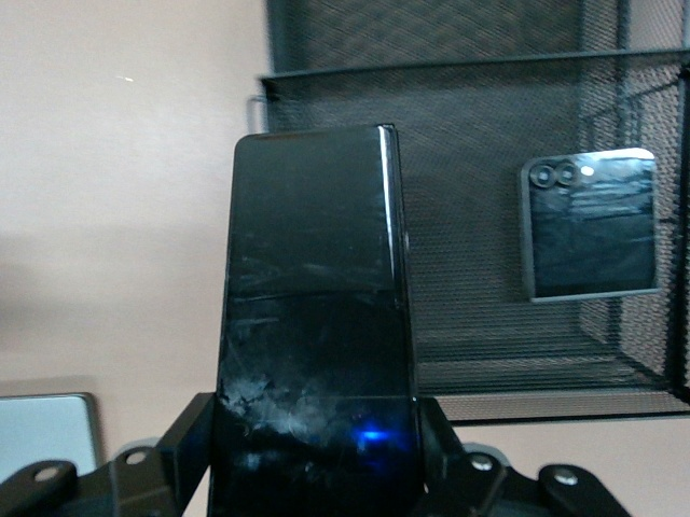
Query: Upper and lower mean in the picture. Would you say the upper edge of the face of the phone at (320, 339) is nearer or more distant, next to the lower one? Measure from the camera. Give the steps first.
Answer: Normal (right, down, forward): [-0.11, -0.32, -0.94]
Result: more distant
